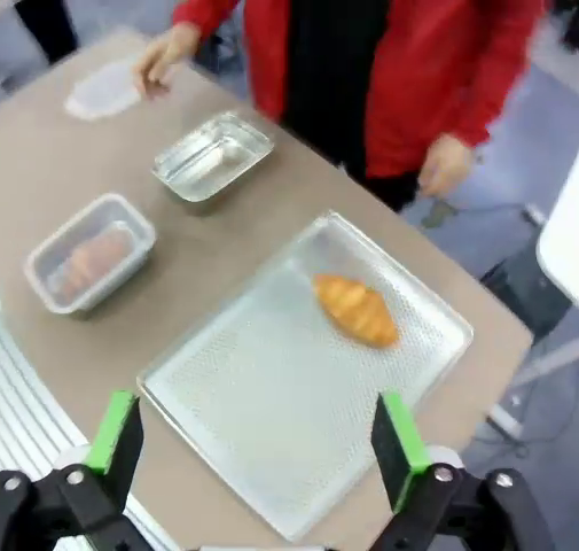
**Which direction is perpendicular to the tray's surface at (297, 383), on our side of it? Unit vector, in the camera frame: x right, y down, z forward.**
[0.06, -0.43, -0.90]

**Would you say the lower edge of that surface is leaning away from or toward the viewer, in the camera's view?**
toward

